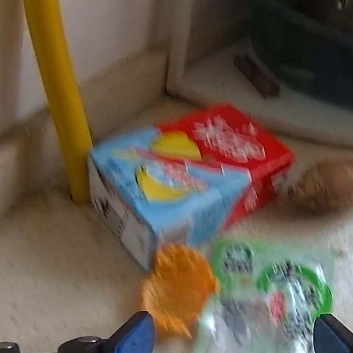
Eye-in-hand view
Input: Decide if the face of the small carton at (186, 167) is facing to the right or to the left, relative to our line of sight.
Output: right
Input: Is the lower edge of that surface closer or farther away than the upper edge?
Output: closer
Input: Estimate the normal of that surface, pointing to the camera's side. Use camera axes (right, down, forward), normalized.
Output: (0.14, -0.70, -0.70)
